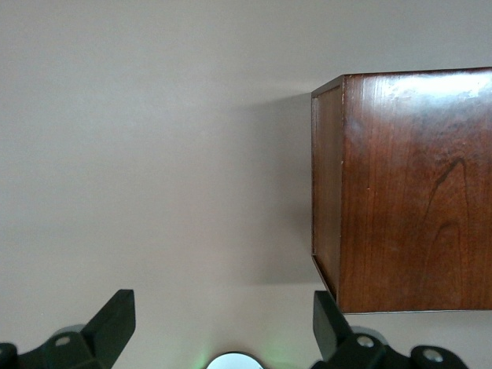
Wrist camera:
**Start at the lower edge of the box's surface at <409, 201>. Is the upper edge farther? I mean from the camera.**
No.

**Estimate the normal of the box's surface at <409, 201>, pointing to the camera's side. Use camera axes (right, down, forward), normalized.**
[-0.02, 0.17, -0.98]

